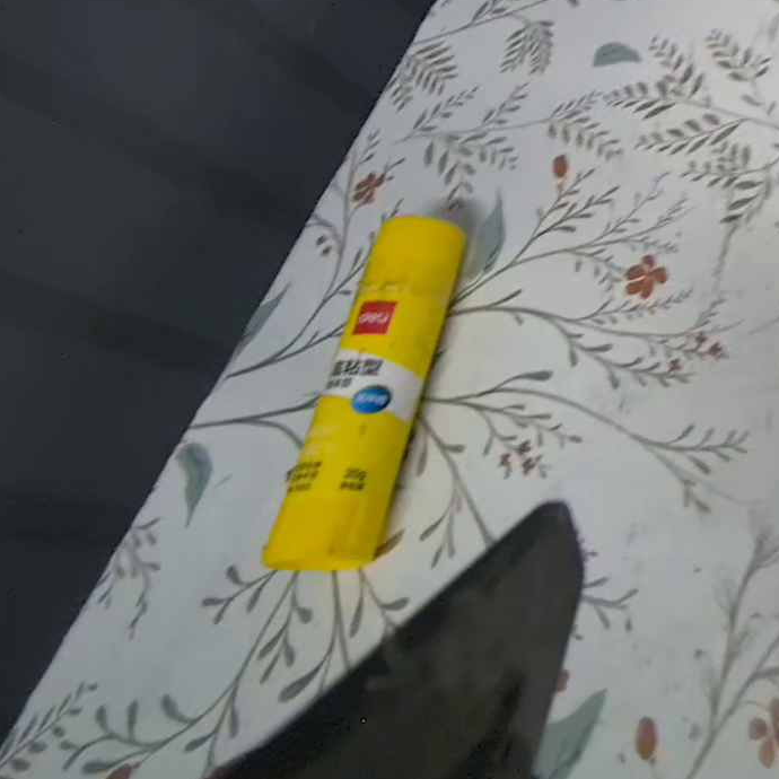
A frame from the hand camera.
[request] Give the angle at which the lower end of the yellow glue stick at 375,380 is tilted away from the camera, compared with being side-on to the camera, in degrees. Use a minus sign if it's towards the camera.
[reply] -14
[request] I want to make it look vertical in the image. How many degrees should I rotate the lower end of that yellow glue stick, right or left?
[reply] turn it right by 17°
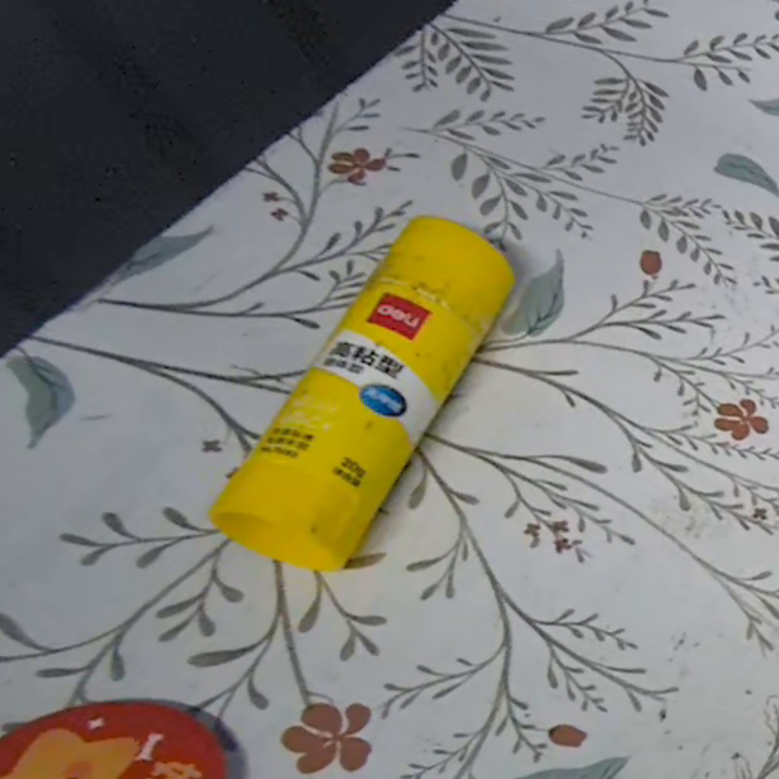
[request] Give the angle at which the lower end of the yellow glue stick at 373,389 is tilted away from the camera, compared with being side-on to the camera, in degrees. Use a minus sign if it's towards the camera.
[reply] -25
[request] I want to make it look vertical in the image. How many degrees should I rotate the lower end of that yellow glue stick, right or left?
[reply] turn it right by 33°
